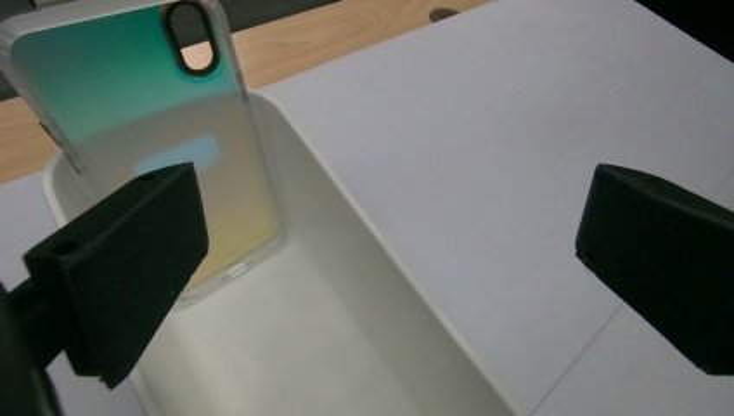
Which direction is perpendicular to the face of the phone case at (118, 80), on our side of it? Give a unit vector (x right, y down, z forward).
x=0.66, y=0.60, z=-0.45
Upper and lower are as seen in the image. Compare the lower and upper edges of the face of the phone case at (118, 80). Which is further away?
Lower.
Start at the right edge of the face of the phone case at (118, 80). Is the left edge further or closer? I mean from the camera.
Closer.
